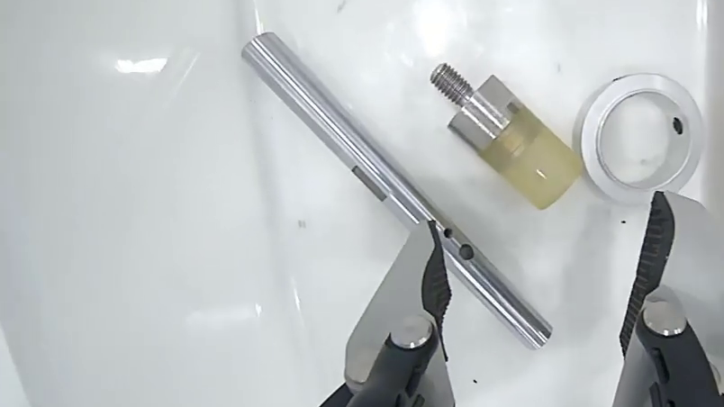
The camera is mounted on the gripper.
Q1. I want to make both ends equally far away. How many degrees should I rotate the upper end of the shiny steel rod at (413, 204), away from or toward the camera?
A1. 0°

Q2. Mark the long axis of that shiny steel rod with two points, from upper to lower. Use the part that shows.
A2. (251, 40) and (546, 341)

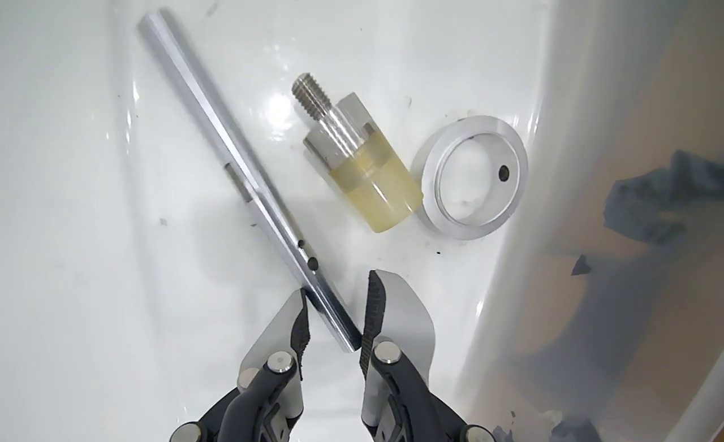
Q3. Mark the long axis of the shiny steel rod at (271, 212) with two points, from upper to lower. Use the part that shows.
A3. (149, 13) and (354, 350)

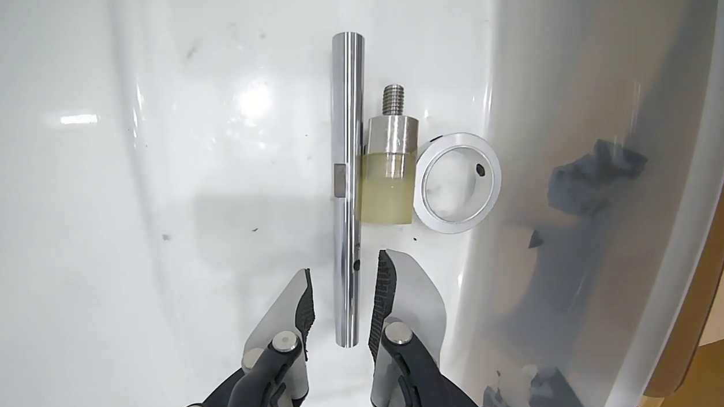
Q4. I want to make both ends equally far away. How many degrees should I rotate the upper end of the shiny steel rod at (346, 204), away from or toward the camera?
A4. turn it 7° away from the camera

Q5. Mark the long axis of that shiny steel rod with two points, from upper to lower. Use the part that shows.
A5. (345, 31) and (344, 347)

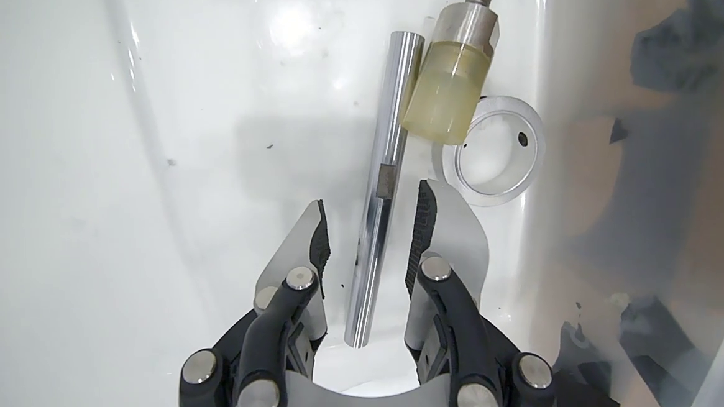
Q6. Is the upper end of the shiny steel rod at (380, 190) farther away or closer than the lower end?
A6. closer

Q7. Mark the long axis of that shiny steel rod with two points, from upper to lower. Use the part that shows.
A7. (405, 31) and (353, 347)

